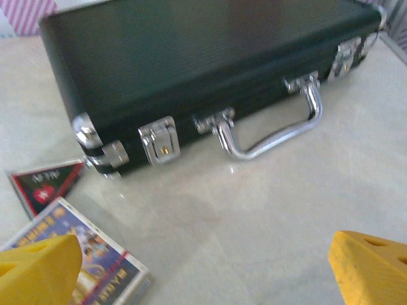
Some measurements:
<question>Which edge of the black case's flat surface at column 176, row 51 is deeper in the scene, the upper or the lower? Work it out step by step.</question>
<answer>Normal (right, down, forward): [-0.02, -0.60, -0.80]
Result: The upper edge.</answer>
